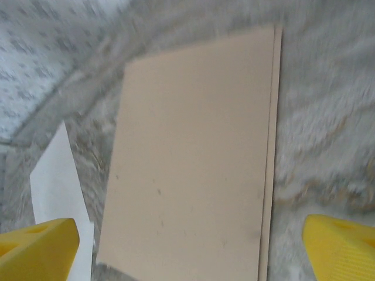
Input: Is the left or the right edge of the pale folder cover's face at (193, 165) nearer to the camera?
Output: right
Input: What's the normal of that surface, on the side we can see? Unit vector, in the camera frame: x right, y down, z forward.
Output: x=-0.60, y=-0.17, z=-0.78
